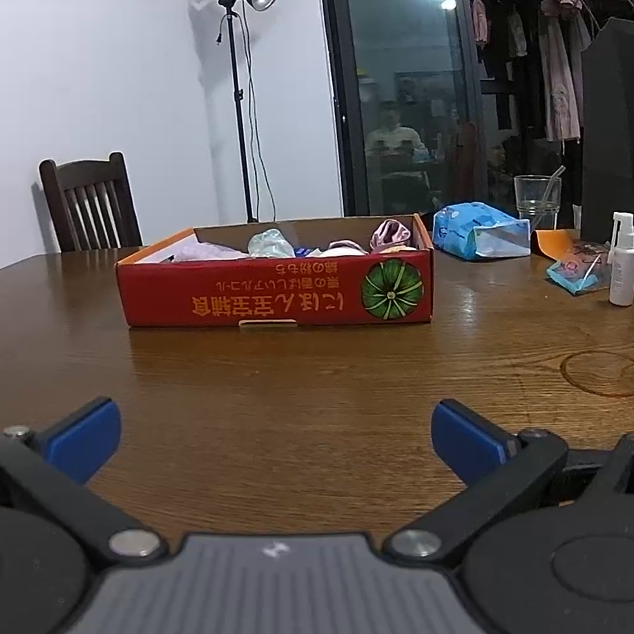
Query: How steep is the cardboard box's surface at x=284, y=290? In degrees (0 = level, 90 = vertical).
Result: 90 degrees
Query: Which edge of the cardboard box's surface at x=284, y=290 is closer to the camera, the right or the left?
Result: Right
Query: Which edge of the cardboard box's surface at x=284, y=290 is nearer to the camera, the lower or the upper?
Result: Upper
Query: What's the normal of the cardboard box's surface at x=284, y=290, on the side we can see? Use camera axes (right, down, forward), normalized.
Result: [-0.14, 0.37, -0.92]
